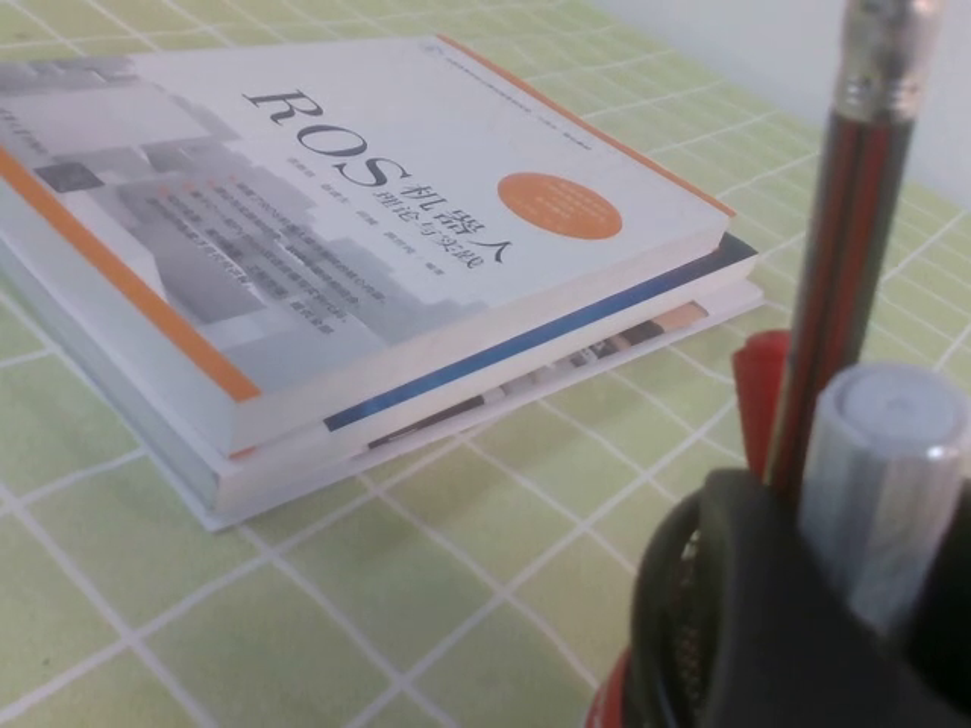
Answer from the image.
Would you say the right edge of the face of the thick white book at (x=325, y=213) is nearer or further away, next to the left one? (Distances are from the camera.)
further away
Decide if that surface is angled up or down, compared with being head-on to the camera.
up
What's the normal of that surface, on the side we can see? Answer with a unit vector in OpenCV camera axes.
[0.28, -0.77, -0.58]
